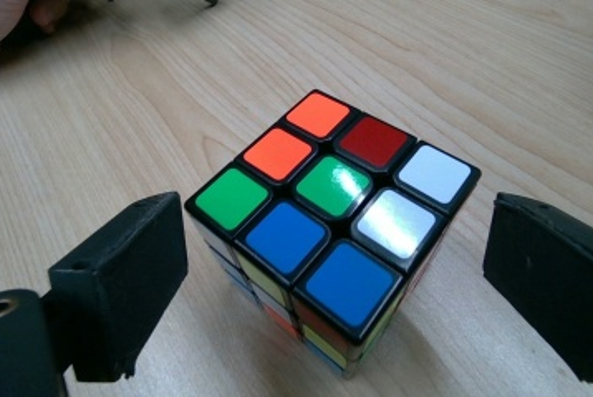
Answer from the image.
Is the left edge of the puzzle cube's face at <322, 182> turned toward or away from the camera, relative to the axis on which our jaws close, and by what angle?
5° away

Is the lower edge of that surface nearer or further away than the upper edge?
nearer

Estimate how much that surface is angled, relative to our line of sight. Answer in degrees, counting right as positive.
-3

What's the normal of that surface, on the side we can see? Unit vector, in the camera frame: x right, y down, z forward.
[-0.10, -0.54, -0.83]

